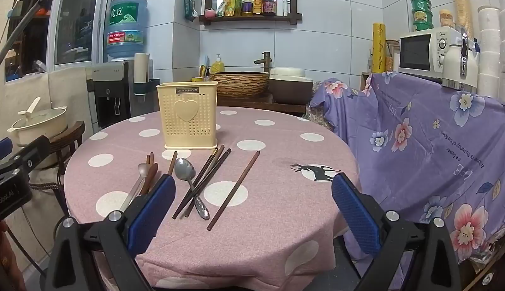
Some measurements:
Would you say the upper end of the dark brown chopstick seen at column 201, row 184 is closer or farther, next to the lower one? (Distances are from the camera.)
Farther.
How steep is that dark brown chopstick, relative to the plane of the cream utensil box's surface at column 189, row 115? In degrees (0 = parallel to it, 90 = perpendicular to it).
68°.
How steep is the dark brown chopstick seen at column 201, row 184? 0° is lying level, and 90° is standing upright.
1°.
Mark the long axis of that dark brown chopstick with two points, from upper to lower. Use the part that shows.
column 231, row 149 and column 172, row 217
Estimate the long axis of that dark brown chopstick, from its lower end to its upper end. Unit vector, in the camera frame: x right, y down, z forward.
x=0.24, y=-0.37, z=0.89
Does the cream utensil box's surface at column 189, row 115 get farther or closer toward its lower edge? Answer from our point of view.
Farther.
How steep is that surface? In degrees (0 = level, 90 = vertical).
88°.
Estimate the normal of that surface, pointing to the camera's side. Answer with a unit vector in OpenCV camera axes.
x=0.14, y=0.44, z=-0.89
